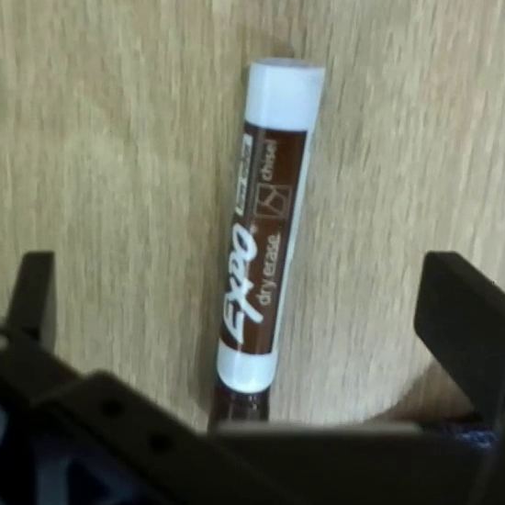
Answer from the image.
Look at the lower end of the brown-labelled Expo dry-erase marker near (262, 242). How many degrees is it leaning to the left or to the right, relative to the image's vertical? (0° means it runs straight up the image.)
8 degrees left
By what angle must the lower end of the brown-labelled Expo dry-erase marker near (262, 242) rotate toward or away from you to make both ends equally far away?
turn it 25 degrees toward me
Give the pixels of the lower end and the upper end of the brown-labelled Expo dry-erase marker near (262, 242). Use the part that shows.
(235, 428) and (288, 59)
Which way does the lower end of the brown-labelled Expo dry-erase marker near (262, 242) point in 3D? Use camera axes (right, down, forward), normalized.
x=-0.13, y=0.90, z=0.41
